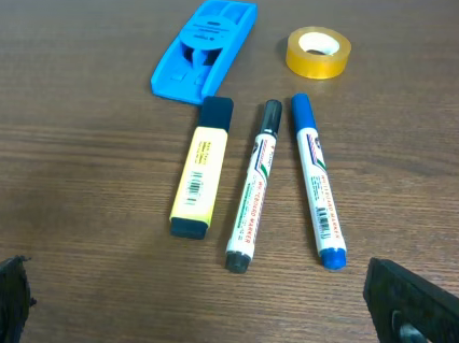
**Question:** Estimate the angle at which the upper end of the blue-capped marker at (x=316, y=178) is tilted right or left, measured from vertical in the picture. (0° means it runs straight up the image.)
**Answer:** 12 degrees left.

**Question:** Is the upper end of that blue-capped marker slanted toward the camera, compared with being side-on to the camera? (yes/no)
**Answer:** No.

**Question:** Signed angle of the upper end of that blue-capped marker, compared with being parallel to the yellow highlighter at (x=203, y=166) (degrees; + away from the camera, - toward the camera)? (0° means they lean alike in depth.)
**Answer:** -2

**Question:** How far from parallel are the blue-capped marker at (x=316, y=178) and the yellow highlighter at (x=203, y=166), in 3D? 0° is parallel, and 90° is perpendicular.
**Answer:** 10 degrees.

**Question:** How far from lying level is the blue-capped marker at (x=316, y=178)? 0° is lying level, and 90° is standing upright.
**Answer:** 0 degrees.

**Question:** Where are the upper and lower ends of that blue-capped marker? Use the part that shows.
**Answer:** (x=298, y=94) and (x=334, y=269)

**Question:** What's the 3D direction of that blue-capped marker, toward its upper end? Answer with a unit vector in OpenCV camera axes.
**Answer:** (-0.02, -0.82, 0.58)

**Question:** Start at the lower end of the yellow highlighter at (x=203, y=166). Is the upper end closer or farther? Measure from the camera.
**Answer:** Farther.

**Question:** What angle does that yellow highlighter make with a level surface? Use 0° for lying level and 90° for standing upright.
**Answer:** 0 degrees.

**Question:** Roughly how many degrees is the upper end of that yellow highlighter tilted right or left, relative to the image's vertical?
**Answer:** 14 degrees right.

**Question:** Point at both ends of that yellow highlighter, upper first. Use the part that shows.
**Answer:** (x=220, y=96) and (x=185, y=238)

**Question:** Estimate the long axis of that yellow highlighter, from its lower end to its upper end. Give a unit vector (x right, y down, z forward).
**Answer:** (0.15, -0.81, 0.57)

